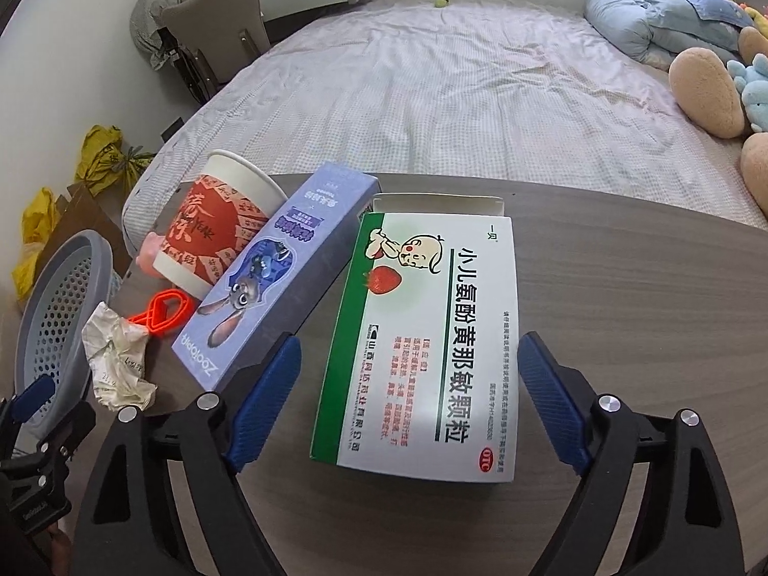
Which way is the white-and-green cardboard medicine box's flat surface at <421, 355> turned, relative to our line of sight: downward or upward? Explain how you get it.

Normal (right, down, forward): (-0.17, -0.47, -0.87)
Result: up

